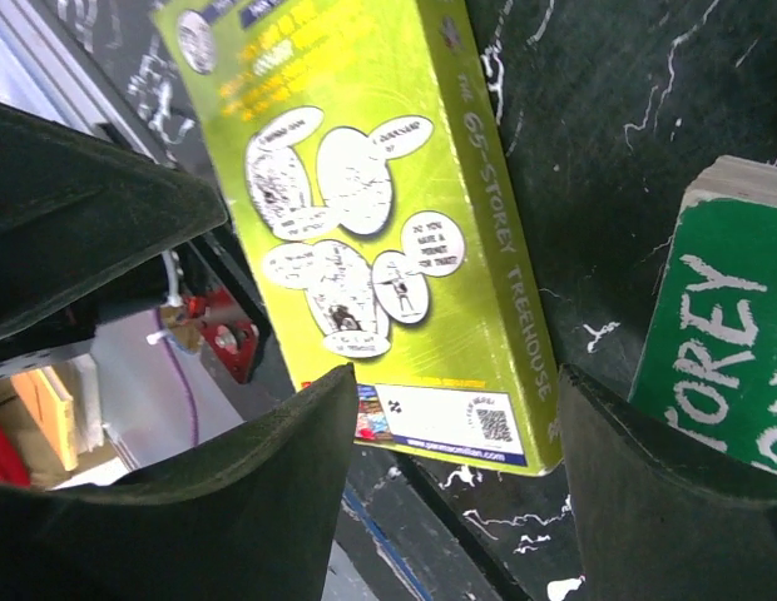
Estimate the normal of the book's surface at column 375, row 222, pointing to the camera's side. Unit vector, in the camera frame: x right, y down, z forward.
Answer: x=-0.70, y=0.35, z=-0.62
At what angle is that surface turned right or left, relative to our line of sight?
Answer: Left by 48°
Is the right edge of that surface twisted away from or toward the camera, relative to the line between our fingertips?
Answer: Toward the camera
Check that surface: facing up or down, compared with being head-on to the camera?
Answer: Down
